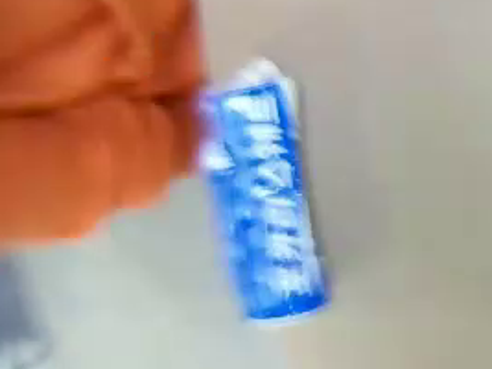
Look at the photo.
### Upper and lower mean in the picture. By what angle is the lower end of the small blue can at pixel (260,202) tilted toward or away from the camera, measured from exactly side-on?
5 degrees away from the camera.

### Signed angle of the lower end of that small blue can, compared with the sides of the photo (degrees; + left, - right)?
-11

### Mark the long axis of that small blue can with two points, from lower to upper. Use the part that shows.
(285,319) and (239,85)

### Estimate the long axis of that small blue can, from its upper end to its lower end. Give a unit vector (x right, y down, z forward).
x=0.19, y=0.98, z=0.05

